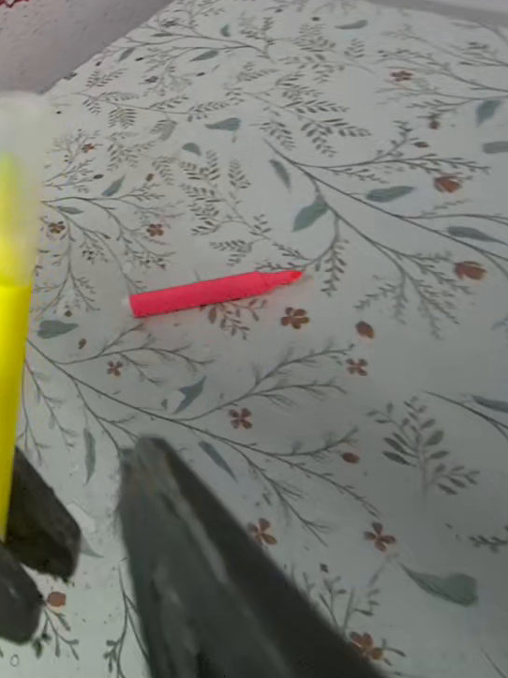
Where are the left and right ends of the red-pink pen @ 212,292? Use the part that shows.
130,308 and 302,275
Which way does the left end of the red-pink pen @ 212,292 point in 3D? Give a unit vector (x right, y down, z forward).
[-0.97, 0.23, -0.07]
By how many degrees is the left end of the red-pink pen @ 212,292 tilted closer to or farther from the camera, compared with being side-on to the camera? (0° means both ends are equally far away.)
2 deg closer to the camera
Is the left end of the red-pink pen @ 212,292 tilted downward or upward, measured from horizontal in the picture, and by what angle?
11 deg downward
